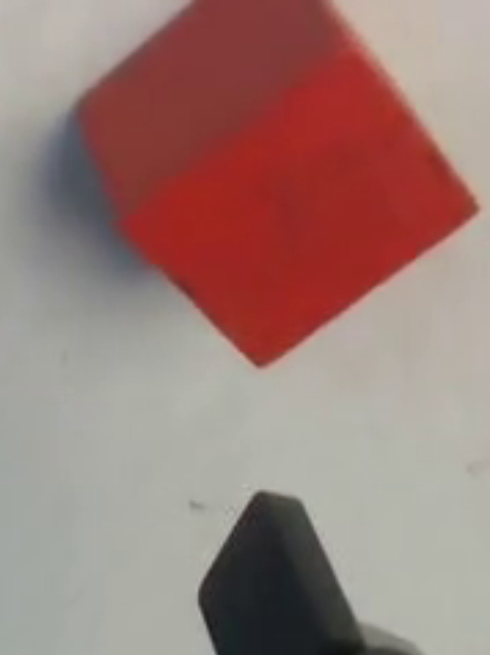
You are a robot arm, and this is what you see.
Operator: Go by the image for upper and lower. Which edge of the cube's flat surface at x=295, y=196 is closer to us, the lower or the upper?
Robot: the upper edge
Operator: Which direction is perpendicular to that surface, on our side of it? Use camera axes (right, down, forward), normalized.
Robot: x=0.26, y=0.54, z=-0.80
